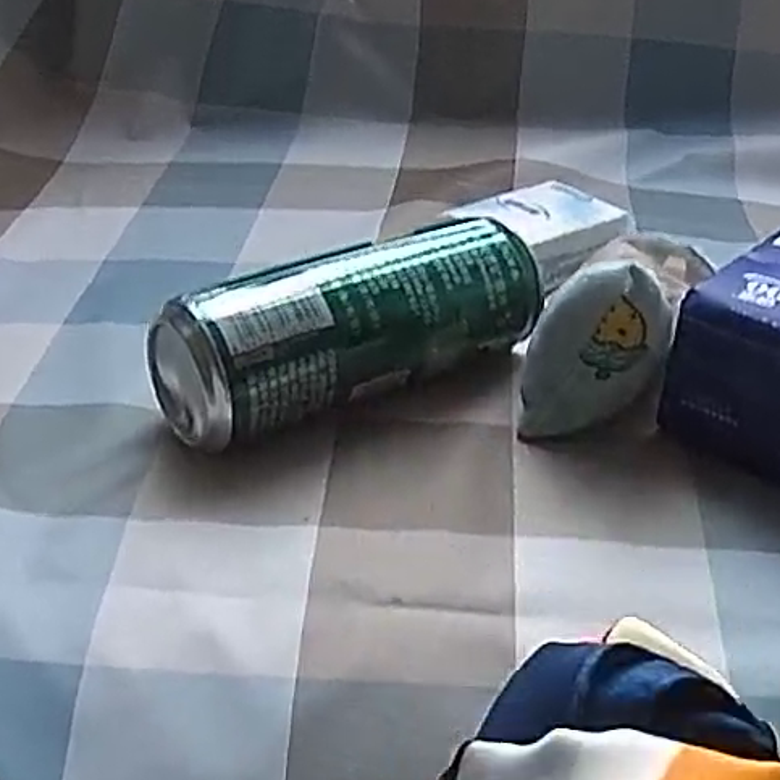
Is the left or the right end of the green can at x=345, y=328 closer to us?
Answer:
The left end
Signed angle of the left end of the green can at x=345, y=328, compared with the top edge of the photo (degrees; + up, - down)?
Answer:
-19
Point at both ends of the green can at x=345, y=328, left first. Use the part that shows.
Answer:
x=155, y=399 and x=539, y=266
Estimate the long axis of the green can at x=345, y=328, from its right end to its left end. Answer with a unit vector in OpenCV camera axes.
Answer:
[-0.82, 0.31, -0.49]
